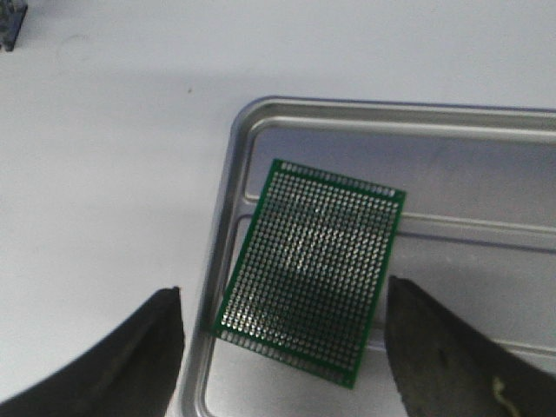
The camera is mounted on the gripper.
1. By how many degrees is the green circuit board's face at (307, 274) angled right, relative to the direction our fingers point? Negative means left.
-10
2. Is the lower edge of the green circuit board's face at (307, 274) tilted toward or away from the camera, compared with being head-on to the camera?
Toward
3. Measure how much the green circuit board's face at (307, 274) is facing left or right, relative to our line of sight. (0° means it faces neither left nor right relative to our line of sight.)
5 degrees left
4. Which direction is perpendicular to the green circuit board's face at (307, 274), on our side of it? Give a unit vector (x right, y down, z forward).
[-0.15, -0.30, -0.94]
